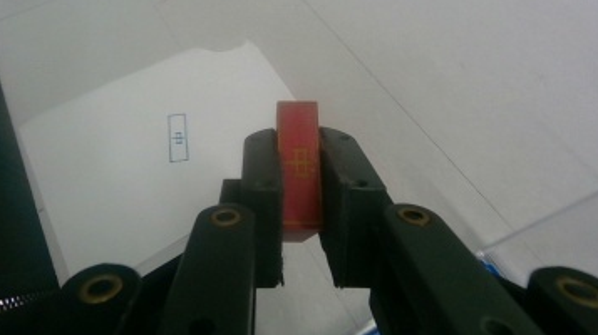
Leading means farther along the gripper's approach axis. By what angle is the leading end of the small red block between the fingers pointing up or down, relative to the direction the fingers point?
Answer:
47 deg up
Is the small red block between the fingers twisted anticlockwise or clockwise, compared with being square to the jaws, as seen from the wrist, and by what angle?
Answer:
2 deg anticlockwise
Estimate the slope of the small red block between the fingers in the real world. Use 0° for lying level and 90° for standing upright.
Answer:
4 deg
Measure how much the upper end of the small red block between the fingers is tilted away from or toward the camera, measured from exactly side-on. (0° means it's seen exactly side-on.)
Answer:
20 deg away
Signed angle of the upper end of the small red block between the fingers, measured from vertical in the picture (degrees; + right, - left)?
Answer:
-4
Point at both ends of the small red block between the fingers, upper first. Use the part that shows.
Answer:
x=295, y=100 and x=304, y=240
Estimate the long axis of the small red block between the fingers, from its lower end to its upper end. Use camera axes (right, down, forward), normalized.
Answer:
x=-0.06, y=-0.94, z=0.34
